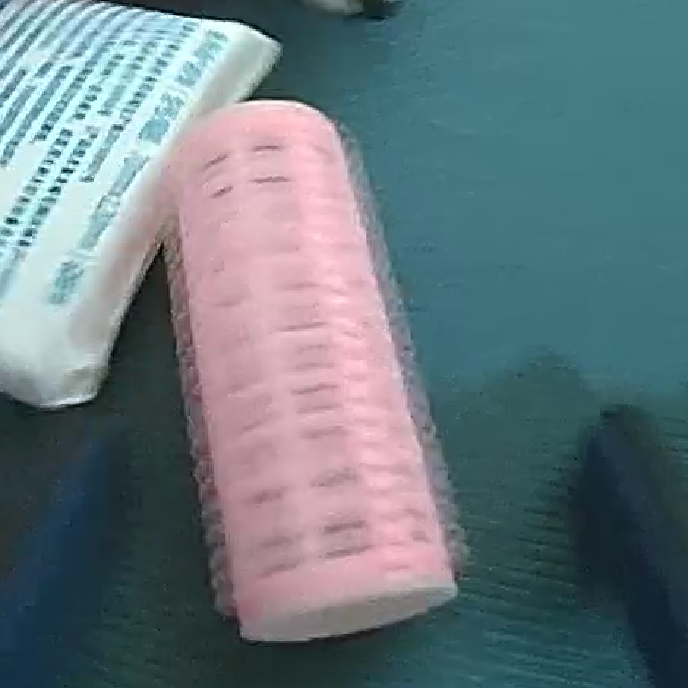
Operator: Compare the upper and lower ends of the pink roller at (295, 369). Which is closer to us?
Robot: lower
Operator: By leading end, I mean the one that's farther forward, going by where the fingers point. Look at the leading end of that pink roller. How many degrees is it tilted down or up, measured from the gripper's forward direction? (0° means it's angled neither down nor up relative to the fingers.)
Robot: up by 39 degrees
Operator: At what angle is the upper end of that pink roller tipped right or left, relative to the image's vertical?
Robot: left by 11 degrees
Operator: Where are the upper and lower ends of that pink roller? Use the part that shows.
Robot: (247, 103) and (348, 633)
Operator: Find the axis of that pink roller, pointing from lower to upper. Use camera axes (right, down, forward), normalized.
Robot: [-0.19, -0.88, 0.44]
